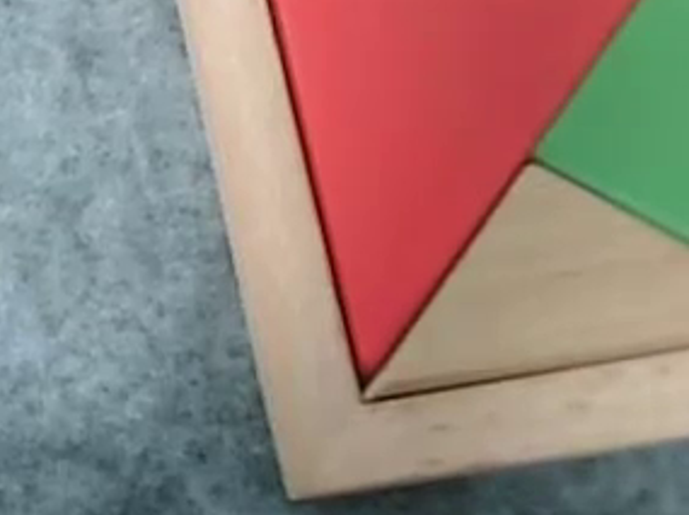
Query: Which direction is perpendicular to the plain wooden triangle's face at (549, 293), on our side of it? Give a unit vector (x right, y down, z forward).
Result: x=0.10, y=-0.23, z=-0.97
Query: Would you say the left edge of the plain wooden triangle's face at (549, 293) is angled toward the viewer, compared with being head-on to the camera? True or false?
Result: True.
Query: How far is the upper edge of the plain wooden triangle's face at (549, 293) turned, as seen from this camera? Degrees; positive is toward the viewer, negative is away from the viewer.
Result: -11
